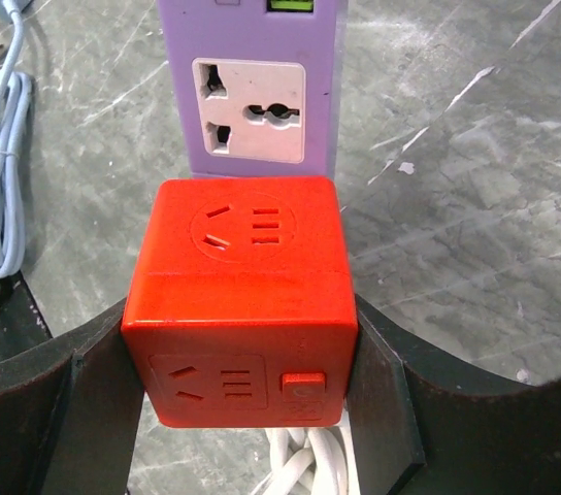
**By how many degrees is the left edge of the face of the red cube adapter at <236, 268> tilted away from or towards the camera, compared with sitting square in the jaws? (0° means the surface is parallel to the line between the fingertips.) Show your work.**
Normal (right, down, forward): x=-0.01, y=-0.70, z=-0.72
Line between the fingertips: x=1.00, y=0.00, z=0.02
Result: 1° away

